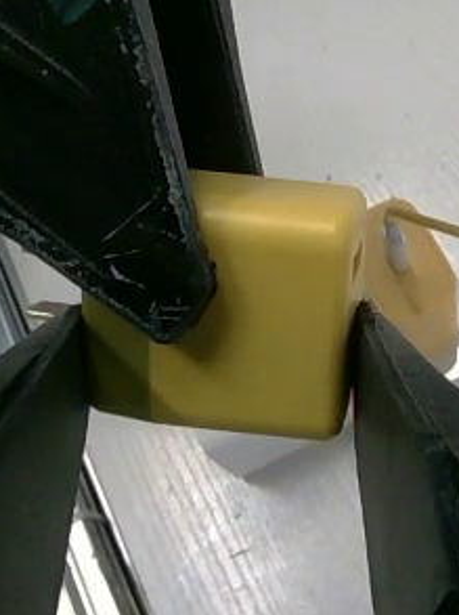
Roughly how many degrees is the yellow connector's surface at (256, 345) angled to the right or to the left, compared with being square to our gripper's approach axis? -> 8° left
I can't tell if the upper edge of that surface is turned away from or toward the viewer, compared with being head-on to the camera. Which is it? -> Toward
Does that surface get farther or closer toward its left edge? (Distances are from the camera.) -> Farther
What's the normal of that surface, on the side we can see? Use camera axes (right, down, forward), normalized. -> (-0.16, 0.40, -0.90)
